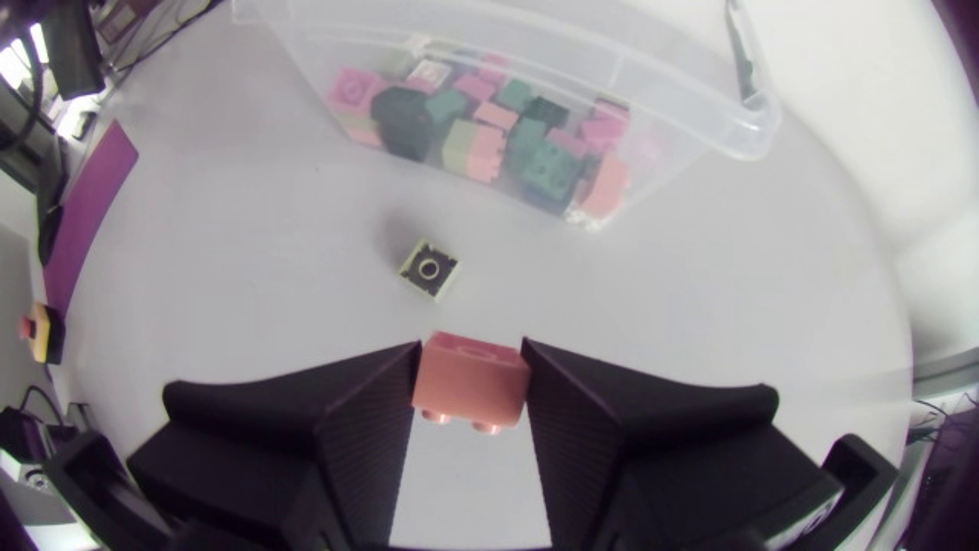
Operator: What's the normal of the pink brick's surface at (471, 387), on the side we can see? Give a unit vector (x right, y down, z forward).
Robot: x=0.02, y=-0.01, z=-1.00
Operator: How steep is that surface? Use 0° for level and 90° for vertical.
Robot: 15 deg.
